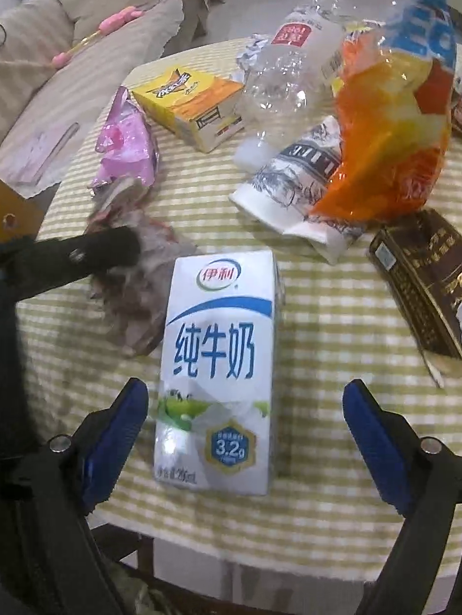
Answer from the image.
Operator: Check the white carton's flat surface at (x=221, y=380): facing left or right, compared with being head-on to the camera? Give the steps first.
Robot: Normal (right, down, forward): (-0.30, -0.31, -0.90)
Result: Left
